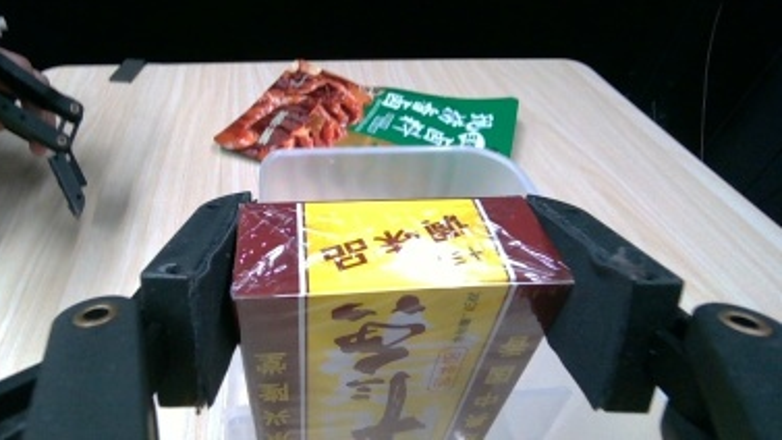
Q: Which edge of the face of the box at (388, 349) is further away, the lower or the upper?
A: lower
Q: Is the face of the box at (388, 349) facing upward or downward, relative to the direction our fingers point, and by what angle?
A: down by 19°
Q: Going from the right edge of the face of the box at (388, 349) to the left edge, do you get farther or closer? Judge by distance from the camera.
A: closer
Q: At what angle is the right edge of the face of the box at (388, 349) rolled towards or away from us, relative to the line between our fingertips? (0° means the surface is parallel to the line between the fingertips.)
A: away by 6°
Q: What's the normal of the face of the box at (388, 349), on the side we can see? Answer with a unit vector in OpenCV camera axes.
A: x=0.18, y=0.65, z=-0.74
